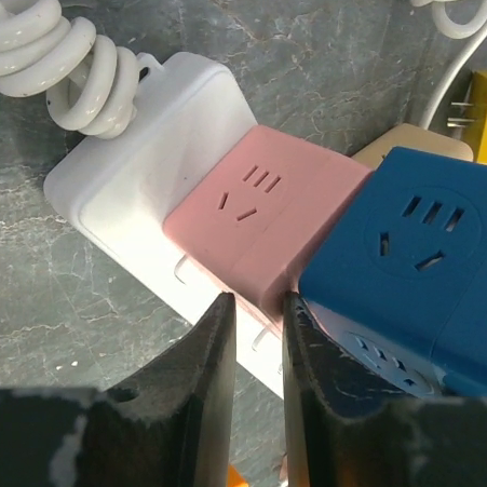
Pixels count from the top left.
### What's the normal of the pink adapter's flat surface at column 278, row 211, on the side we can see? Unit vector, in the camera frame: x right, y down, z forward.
x=-0.38, y=-0.51, z=-0.77

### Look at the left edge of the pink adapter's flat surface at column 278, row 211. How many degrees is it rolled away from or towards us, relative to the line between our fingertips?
Away from us by 20°

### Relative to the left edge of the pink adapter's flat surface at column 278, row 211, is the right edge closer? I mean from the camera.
Yes

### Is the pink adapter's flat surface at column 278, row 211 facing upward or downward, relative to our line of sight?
Upward

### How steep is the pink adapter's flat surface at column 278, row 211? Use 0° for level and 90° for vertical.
88°

